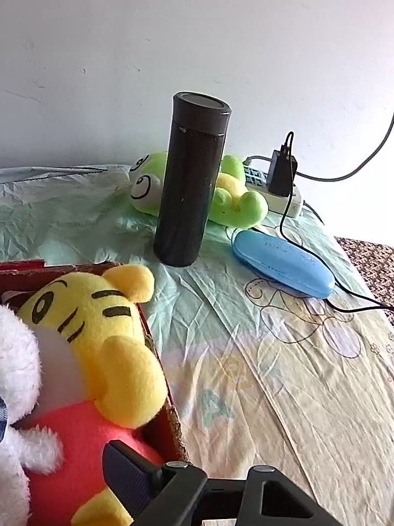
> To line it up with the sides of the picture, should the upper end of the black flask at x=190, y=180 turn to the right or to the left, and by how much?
turn it left by 9°
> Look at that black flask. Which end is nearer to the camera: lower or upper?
upper
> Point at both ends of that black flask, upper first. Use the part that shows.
x=201, y=94 and x=174, y=267
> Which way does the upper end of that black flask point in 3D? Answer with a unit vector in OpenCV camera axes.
[0.22, -0.77, -0.60]
